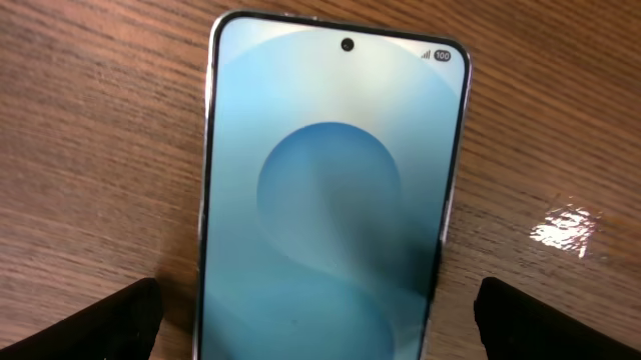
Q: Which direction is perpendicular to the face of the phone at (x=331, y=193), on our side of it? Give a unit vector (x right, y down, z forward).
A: x=0.11, y=0.14, z=-0.98
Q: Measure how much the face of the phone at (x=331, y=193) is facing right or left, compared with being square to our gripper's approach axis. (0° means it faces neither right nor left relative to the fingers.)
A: 7 degrees right
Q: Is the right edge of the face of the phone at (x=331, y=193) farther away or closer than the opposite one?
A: Farther away
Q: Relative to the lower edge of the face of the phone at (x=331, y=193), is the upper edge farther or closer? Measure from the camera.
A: Closer
